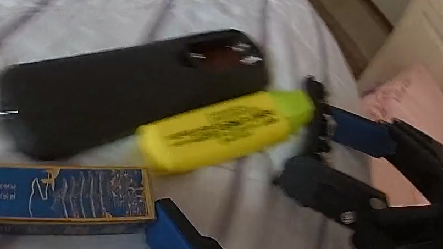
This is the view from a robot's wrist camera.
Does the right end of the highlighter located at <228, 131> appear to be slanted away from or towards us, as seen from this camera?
Away.

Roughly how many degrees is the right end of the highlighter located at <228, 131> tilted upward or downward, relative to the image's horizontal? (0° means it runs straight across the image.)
Up by 16°.

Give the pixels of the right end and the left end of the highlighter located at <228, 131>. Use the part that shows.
<313, 103> and <139, 154>

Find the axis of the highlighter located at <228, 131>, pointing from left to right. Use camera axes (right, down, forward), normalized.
[0.76, -0.18, 0.62]

